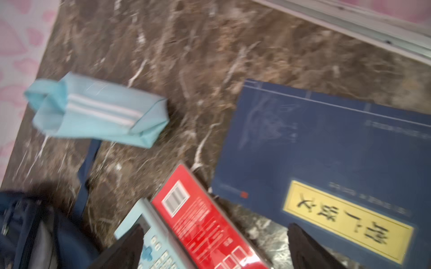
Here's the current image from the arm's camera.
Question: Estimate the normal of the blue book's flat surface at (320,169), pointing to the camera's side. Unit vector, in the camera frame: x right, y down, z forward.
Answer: x=-0.30, y=-0.09, z=-0.95

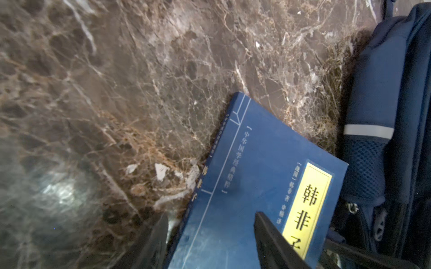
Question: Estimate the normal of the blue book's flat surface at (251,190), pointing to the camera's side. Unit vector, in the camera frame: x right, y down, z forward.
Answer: x=0.37, y=0.03, z=-0.93

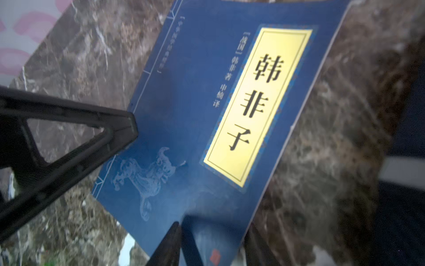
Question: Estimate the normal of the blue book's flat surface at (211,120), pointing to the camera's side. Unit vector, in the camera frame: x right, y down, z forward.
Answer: x=-0.38, y=-0.16, z=-0.91

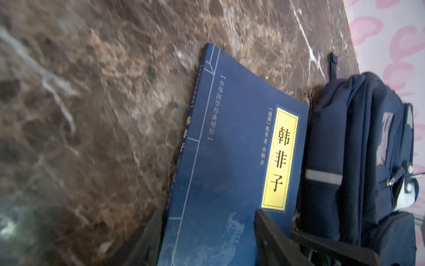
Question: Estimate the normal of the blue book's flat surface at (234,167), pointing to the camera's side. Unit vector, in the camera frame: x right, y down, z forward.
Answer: x=0.50, y=-0.01, z=-0.86

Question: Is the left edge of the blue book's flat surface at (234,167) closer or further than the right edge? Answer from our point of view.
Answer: Closer.

